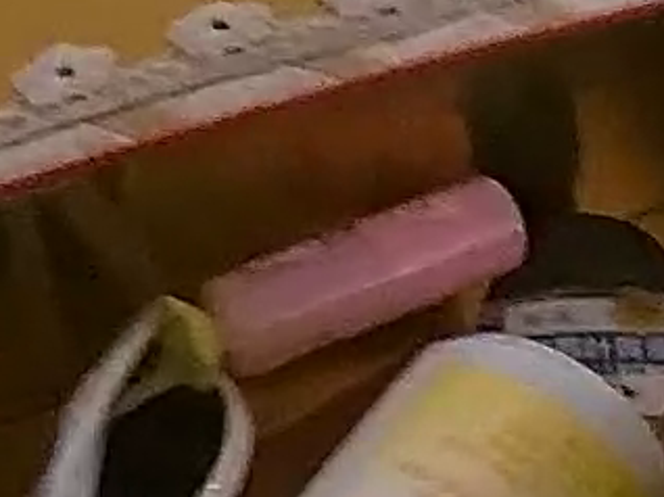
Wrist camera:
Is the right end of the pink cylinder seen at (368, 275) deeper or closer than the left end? Deeper.
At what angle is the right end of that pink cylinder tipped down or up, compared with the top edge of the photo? Up by 22°.
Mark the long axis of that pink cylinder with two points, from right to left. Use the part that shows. (519, 213) and (218, 337)
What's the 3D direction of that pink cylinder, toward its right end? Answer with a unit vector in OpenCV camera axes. (0.87, -0.34, 0.36)
